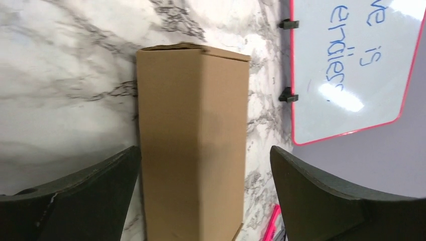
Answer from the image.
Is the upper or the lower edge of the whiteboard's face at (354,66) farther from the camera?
lower
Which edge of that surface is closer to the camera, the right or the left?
left
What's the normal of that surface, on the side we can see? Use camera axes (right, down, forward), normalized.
[0.15, 0.41, -0.90]
